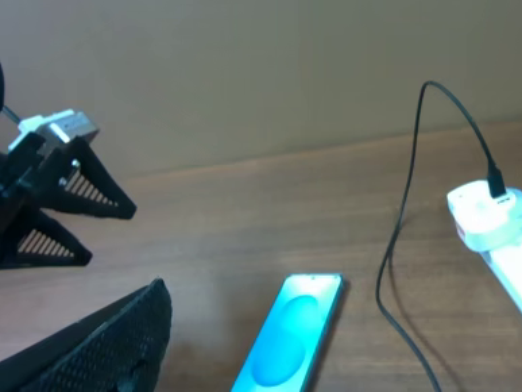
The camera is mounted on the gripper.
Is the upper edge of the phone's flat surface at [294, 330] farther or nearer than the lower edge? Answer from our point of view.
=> farther
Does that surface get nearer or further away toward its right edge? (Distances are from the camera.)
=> nearer
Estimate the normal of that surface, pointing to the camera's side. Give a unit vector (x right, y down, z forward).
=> x=-0.39, y=-0.79, z=-0.47
